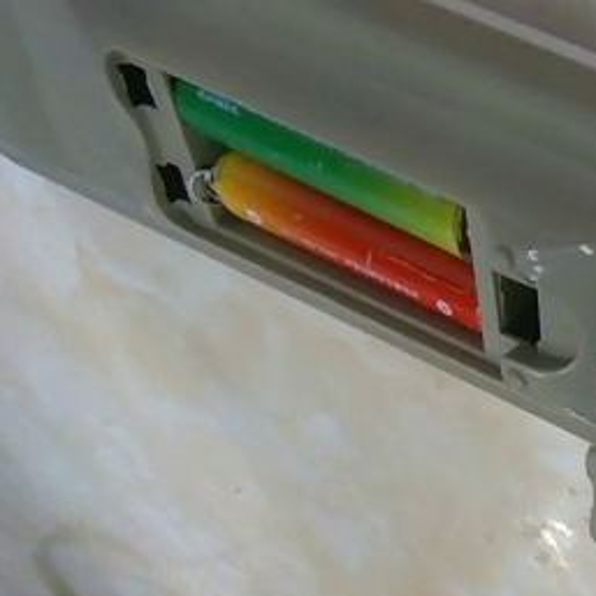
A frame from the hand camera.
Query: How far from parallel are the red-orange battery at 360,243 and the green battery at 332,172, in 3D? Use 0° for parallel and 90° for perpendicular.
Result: 1°.
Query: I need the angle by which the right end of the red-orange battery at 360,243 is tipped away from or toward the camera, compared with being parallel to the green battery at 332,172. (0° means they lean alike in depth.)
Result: Away by 1°.
